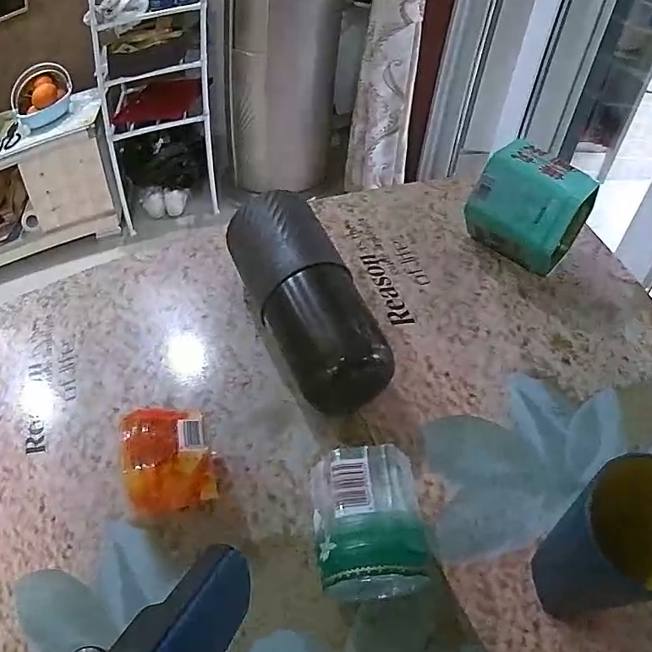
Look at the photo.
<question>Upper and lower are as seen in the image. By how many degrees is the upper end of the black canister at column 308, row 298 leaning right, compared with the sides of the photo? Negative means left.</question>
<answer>-28</answer>
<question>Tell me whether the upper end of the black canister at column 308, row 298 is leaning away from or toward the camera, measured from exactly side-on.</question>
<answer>away</answer>
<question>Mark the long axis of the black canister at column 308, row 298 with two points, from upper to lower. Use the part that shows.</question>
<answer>column 253, row 191 and column 366, row 403</answer>
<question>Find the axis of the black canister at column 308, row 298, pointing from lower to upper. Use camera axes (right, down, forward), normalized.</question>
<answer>x=-0.42, y=-0.76, z=0.50</answer>
